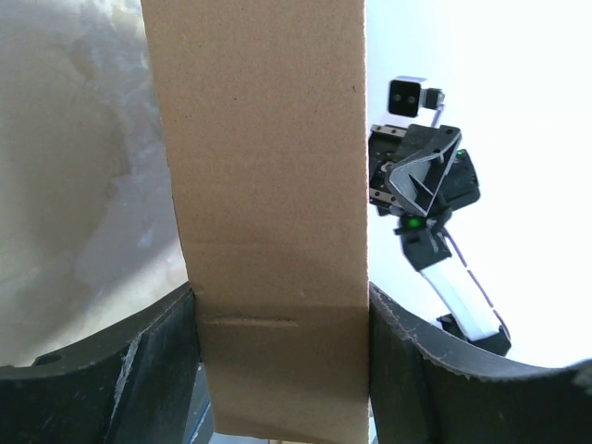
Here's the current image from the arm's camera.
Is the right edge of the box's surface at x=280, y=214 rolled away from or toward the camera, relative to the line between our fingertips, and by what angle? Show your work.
Normal (right, down, forward): x=-0.18, y=0.29, z=-0.94
Line between the fingertips: x=1.00, y=0.00, z=0.00
Result: 10° toward
